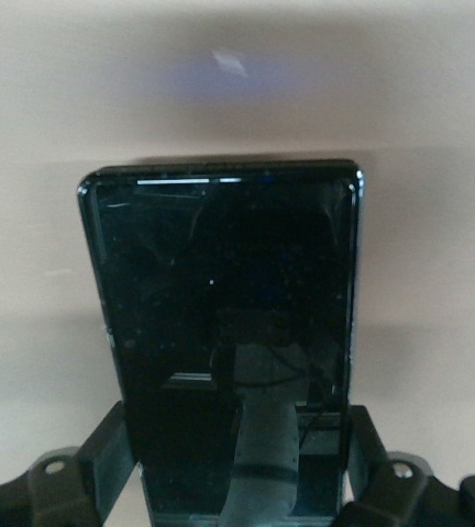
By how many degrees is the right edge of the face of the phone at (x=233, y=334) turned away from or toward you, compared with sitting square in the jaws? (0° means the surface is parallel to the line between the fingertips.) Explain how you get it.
Normal (right, down, forward): (-0.10, 0.37, -0.92)
Line between the fingertips: (1.00, -0.01, -0.08)
Result: 2° toward me
